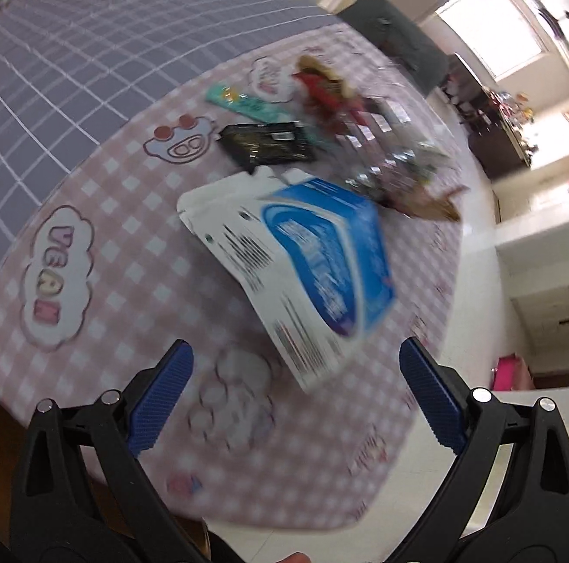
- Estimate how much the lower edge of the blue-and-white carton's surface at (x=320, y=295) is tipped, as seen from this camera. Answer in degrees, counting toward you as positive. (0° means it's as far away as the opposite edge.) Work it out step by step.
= Normal (right, down, forward): x=0.52, y=0.07, z=-0.85
Result: -8
